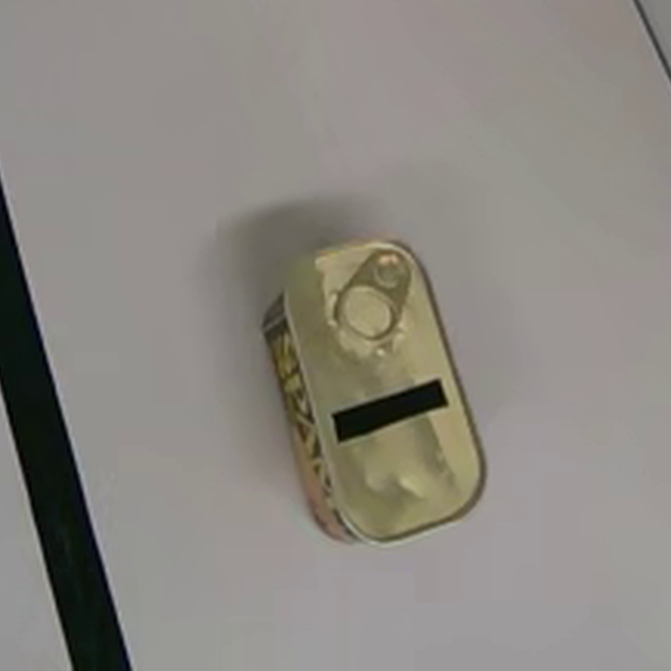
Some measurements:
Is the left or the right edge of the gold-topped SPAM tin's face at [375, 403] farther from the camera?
Right.
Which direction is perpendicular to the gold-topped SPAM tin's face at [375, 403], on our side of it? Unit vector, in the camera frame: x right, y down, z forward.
(0.23, -0.18, -0.96)
